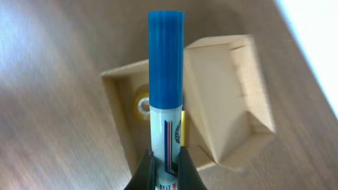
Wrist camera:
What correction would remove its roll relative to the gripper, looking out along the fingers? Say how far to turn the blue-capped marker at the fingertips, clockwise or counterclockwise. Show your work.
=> Ends: upper (165, 11); lower (166, 189)
Axis, lower to upper (right, down, forward): [0.00, -0.98, -0.22]
Fingers: [0.00, -0.42, 0.91]
Result: 0 degrees
